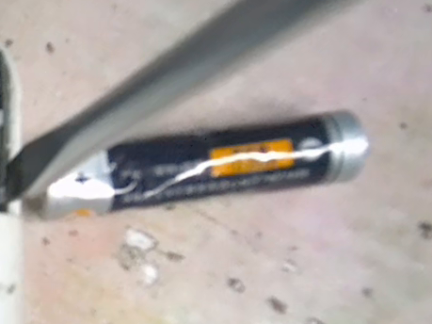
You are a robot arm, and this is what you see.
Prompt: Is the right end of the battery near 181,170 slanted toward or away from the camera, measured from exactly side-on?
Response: Away.

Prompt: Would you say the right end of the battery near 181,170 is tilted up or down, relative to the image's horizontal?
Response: Up.

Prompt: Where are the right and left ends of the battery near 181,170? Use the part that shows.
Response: 367,138 and 34,196

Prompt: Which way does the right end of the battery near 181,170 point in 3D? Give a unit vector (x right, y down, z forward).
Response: x=0.90, y=-0.14, z=0.42

